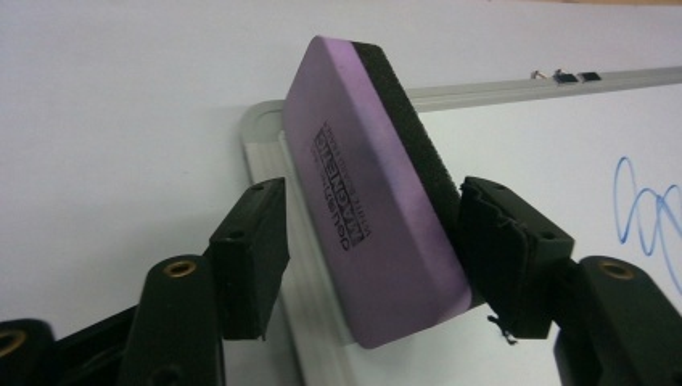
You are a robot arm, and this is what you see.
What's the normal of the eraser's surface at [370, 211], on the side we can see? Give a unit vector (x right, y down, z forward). [-0.79, 0.03, -0.61]
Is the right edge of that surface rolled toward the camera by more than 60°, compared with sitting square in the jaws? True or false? False.
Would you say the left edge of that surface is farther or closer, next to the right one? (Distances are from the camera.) Farther.
